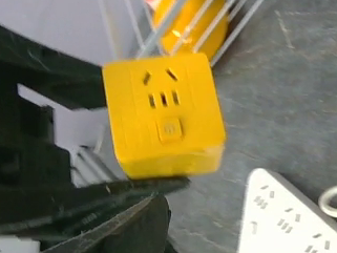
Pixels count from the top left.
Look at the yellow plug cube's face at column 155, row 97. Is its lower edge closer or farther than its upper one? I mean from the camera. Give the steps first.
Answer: Normal (right, down, forward): [-0.07, -0.36, -0.93]
Result: closer
